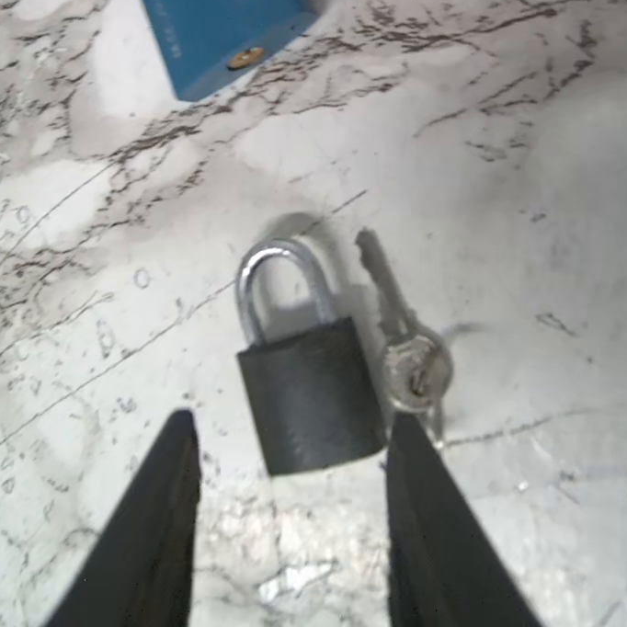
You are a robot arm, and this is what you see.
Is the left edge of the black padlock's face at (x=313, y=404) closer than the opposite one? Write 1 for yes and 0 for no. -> 0
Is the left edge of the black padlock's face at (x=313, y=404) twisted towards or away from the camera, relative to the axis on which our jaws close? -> away
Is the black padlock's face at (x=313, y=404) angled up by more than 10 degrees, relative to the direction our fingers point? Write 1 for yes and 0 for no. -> 1
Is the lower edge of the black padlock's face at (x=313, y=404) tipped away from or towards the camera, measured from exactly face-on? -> away
